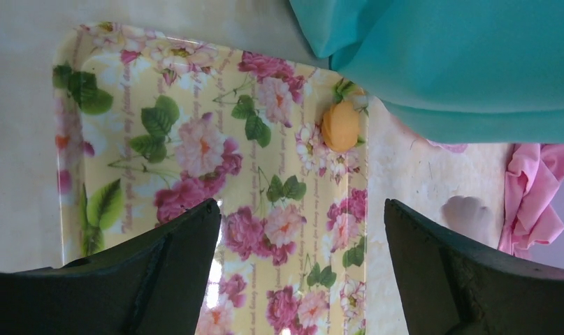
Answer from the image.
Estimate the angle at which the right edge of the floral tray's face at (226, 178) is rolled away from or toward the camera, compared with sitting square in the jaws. away by 40°
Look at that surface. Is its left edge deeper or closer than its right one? closer
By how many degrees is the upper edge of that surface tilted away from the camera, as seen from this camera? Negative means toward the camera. -5
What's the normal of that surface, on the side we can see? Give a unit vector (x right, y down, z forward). (0.60, 0.04, -0.80)
